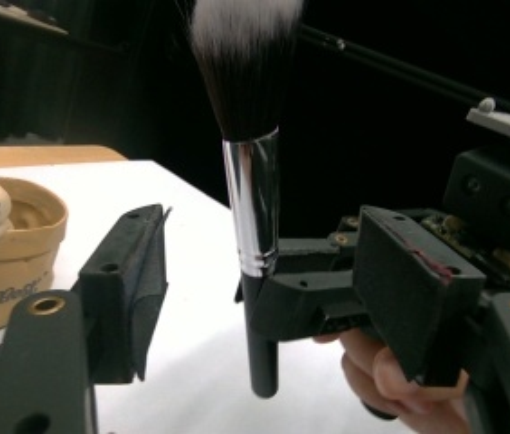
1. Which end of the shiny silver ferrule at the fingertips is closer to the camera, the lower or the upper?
The upper end
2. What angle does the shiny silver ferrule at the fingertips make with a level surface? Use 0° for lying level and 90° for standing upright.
61°
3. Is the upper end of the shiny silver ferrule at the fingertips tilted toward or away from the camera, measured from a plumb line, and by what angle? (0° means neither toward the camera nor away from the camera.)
19° toward the camera
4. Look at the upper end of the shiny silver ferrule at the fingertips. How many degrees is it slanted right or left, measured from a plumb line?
24° left
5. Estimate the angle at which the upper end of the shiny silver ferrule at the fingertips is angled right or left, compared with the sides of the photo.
4° left
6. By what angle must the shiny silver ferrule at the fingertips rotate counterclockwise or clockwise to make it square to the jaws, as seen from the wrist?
Turn it 6° clockwise
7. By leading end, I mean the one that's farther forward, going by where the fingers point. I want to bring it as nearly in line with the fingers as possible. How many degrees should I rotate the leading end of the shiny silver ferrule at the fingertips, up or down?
Turn it 73° up
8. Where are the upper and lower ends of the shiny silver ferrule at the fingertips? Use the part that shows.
[250, 130] and [259, 275]
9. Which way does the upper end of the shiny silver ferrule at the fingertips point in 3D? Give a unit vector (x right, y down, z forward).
[-0.05, -0.82, -0.57]
